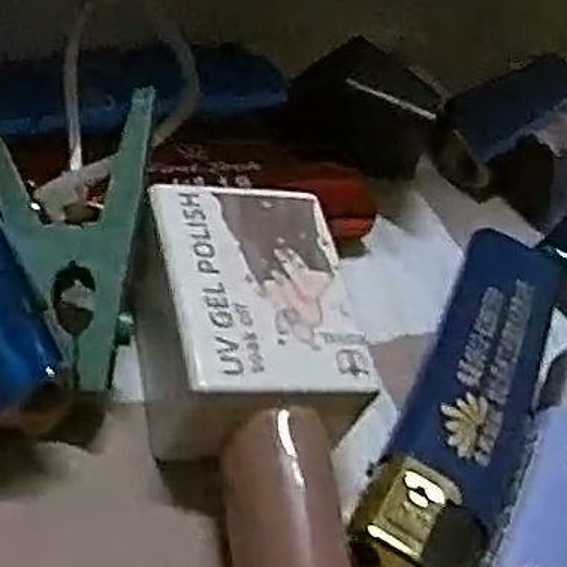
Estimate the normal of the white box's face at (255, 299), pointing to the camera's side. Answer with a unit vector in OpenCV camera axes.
(0.37, -0.61, -0.70)
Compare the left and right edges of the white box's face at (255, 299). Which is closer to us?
The left edge.
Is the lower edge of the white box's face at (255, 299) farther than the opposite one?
No.
